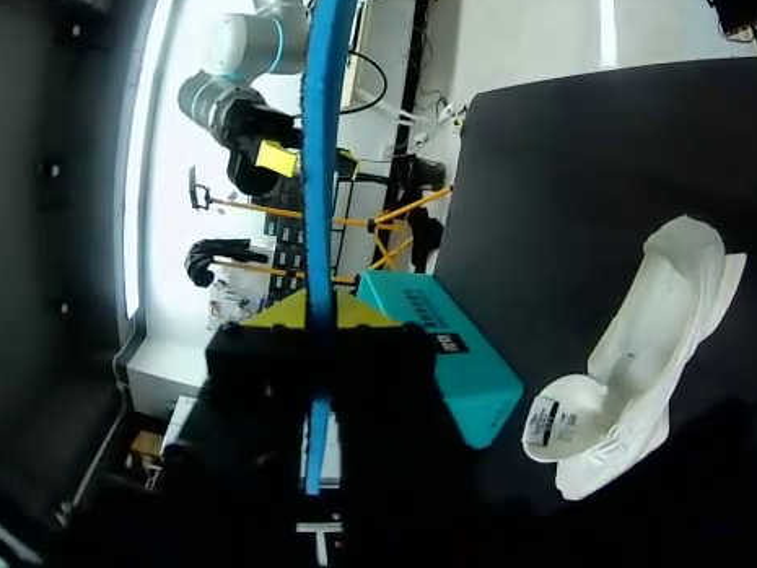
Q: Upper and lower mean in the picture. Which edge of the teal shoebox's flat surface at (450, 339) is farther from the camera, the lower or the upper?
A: Upper.
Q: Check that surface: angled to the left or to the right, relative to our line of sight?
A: Right.
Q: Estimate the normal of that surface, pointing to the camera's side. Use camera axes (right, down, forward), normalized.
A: [0.21, -0.89, -0.41]
